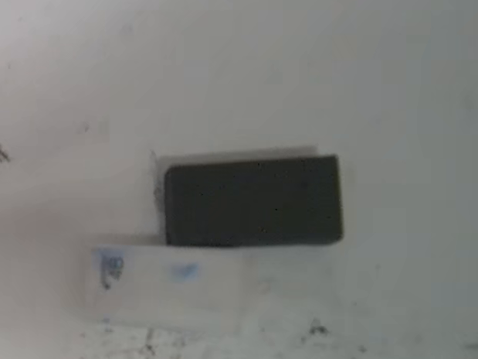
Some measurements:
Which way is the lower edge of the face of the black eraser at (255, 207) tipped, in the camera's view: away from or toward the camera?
Toward.
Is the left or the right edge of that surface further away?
Right.
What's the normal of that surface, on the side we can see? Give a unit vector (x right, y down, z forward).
[0.27, -0.29, -0.92]
